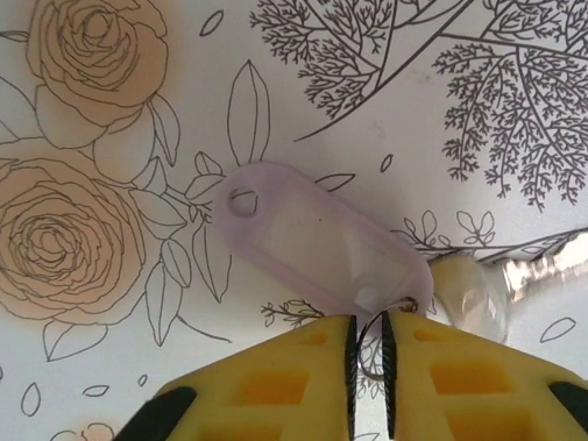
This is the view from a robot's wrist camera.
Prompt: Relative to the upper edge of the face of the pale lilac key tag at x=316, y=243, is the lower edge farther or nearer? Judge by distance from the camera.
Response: Farther.

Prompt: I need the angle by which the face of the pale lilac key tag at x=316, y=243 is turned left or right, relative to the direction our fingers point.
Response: 0°.

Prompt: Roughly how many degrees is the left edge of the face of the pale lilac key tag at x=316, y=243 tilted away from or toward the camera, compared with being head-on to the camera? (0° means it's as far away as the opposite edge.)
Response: 6° away from the camera.

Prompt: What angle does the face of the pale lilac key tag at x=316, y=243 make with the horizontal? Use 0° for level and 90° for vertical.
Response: 0°.

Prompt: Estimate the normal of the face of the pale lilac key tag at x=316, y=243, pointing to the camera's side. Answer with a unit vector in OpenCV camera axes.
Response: [-0.14, 0.35, -0.93]

